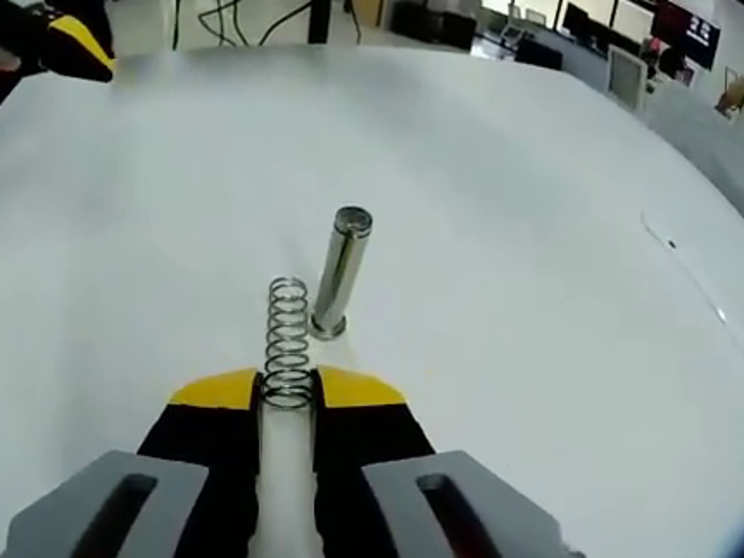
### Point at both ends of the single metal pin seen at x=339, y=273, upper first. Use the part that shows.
x=357, y=206 and x=320, y=339

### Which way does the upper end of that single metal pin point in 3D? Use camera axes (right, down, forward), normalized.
[0.23, -0.64, -0.73]

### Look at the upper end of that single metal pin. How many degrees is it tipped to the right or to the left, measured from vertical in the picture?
Right by 15°.

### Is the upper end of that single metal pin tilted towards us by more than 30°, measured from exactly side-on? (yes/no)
Yes.

